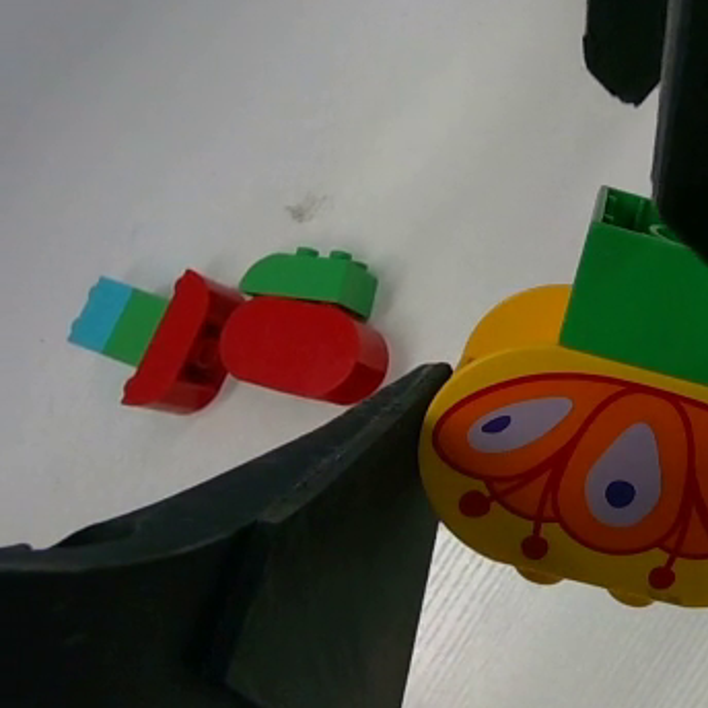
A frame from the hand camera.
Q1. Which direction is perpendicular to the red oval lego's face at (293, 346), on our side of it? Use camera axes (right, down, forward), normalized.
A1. x=-0.41, y=-0.21, z=-0.89

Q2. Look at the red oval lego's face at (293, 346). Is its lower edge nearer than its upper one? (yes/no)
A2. Yes

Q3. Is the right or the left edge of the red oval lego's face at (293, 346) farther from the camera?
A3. Left

